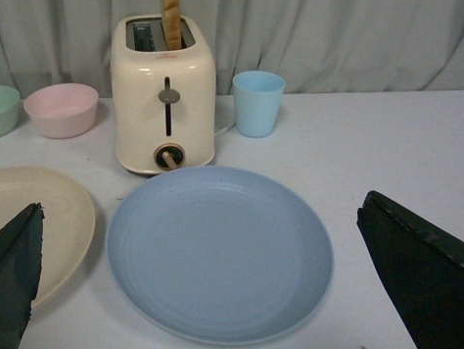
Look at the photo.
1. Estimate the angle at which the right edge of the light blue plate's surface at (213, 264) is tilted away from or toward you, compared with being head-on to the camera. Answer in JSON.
{"direction": "away", "degrees": 4}
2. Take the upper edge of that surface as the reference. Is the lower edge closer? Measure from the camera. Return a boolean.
true
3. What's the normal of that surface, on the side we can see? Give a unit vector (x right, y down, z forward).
[0.07, -0.78, -0.62]
